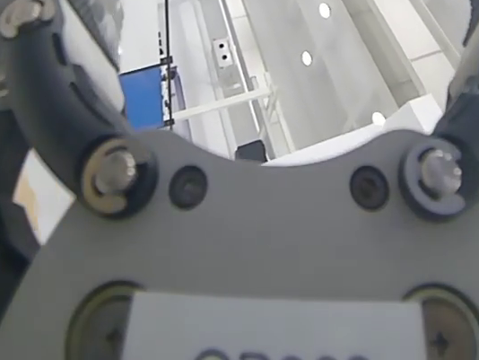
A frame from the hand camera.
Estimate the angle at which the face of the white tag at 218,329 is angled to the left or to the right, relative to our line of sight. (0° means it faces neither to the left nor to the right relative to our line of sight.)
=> Left by 7 degrees
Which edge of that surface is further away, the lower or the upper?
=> Upper
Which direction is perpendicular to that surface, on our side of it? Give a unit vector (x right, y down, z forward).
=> [-0.08, -0.38, -0.92]
